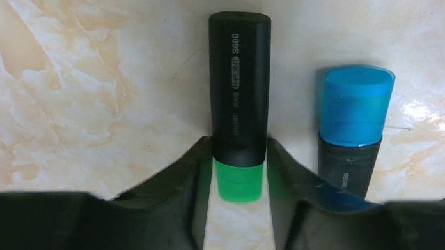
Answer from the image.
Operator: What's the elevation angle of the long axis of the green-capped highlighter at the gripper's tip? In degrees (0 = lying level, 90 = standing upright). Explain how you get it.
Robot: Ends: upper [235, 11]; lower [241, 202]
Axis, lower to upper (right, down, forward): x=-0.06, y=-0.83, z=-0.56
Up: x=-0.19, y=0.64, z=-0.74
Result: 6°.
